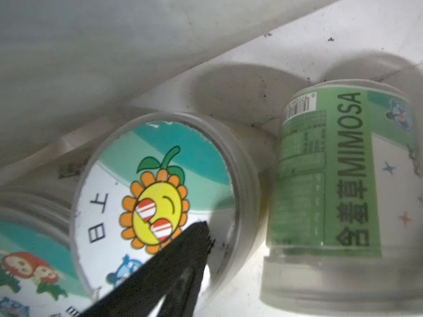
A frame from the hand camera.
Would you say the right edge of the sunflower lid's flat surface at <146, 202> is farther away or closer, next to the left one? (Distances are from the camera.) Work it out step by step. Normal (right, down, forward): (-0.51, 0.04, -0.86)
Result: closer
